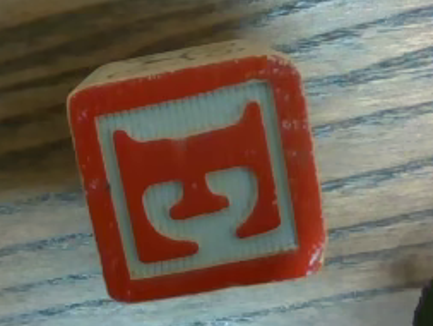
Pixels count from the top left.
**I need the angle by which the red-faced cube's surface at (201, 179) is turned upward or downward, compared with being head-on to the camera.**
17 deg downward

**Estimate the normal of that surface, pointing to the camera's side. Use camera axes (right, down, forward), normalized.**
x=0.09, y=0.27, z=-0.96

